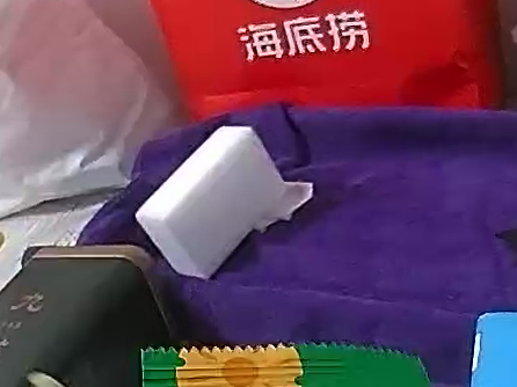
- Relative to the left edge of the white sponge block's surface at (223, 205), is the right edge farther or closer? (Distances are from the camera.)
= Farther
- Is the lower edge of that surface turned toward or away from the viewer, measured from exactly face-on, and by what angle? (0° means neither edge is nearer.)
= Away by 6°
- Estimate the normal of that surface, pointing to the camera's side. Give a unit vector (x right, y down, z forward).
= x=0.63, y=0.08, z=-0.77
